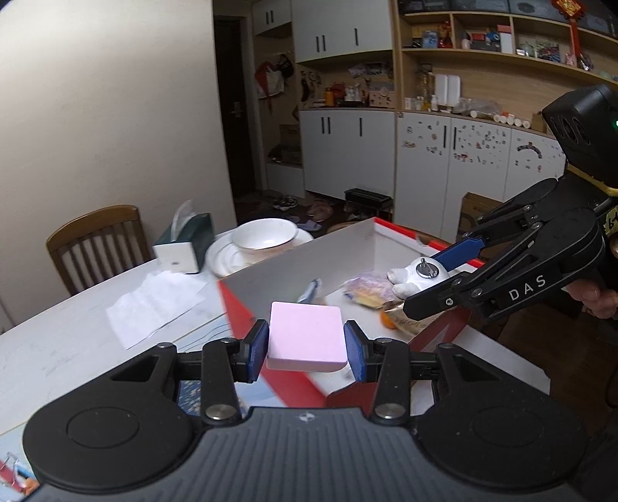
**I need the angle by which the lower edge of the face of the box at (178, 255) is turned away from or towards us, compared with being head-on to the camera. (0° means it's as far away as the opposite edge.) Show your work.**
Normal (right, down, forward): (0.03, 0.48, -0.88)
Result: 32 degrees away

